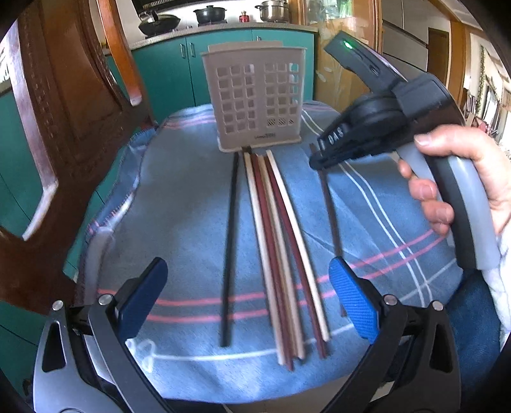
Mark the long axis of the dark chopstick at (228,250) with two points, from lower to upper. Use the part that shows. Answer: (223,347) and (236,152)
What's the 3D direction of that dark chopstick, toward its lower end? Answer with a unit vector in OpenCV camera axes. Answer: (0.03, 0.70, -0.71)
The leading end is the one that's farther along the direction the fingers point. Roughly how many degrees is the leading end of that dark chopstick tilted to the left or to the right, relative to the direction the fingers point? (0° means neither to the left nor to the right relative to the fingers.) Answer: 0 deg
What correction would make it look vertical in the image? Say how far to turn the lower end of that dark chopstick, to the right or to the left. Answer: Turn it 4 deg to the right
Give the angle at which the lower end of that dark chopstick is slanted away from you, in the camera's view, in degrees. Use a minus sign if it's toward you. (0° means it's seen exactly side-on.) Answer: -43
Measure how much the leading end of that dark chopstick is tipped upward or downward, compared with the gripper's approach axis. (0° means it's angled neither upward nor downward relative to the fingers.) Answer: 29 deg upward
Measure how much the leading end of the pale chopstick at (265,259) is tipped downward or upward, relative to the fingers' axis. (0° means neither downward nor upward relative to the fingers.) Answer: 29 deg upward
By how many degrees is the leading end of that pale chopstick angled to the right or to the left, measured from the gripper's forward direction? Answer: 6 deg to the left
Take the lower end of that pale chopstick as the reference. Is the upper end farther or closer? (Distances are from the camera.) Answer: Farther
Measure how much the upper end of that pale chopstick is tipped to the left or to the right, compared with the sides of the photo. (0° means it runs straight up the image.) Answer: 10 deg to the left
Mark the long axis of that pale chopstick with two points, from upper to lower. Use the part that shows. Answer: (246,152) and (281,365)
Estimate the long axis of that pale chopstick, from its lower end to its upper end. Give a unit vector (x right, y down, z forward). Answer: (-0.12, -0.71, 0.70)
